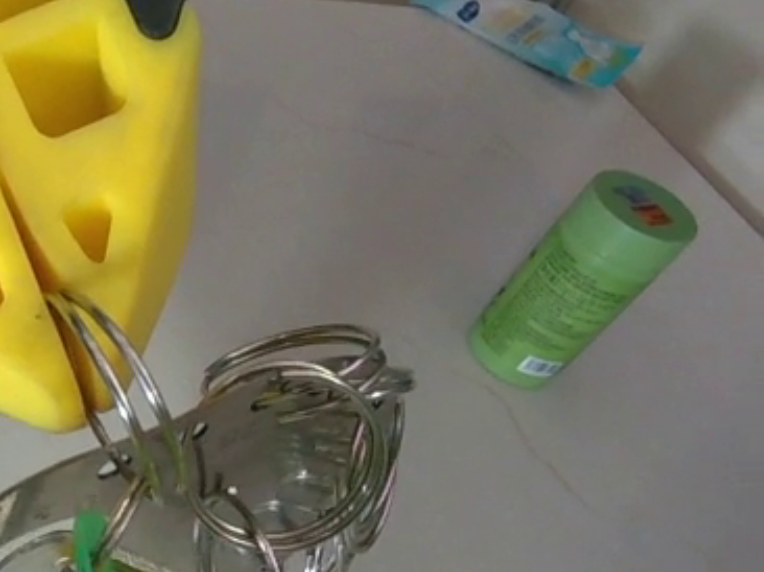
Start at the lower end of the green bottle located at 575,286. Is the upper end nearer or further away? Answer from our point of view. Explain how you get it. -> Ends: upper 663,188; lower 496,375
Axis, lower to upper (right, down, forward): (0.42, -0.69, -0.59)
Result: nearer
